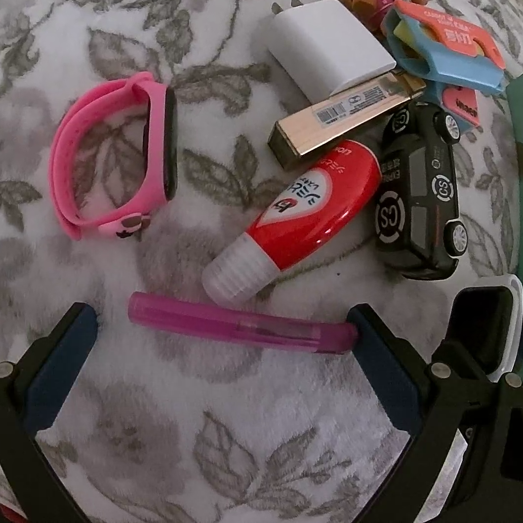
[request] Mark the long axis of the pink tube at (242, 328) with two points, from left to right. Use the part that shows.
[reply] (128, 307) and (356, 339)
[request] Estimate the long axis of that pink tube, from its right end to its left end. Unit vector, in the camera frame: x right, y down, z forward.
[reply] x=-0.98, y=-0.15, z=-0.12
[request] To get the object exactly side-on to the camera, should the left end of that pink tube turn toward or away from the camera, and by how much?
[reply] Turn it away from the camera by 6 degrees
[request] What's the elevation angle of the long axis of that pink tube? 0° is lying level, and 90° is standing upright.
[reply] 3 degrees
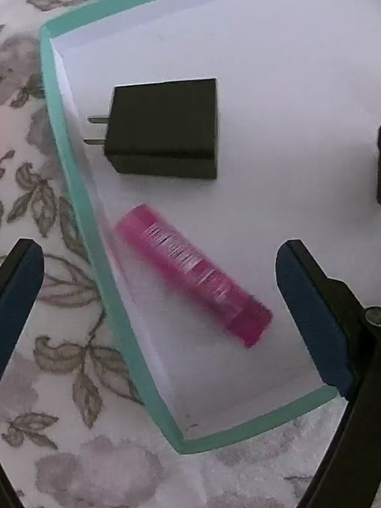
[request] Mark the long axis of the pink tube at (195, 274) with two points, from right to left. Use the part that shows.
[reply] (265, 333) and (126, 211)
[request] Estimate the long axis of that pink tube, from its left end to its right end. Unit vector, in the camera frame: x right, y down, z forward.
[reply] x=0.74, y=0.66, z=-0.14
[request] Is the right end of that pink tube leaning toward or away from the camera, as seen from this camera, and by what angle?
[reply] Toward by 6 degrees
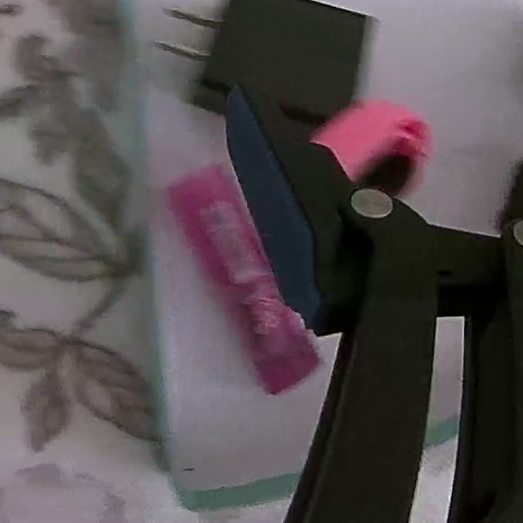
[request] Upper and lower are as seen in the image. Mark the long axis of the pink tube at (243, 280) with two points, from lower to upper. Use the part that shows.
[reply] (294, 385) and (191, 173)
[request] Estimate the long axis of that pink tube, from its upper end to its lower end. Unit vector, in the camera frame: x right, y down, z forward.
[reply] x=0.44, y=0.88, z=0.18
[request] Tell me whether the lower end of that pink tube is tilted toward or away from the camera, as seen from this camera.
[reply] Away
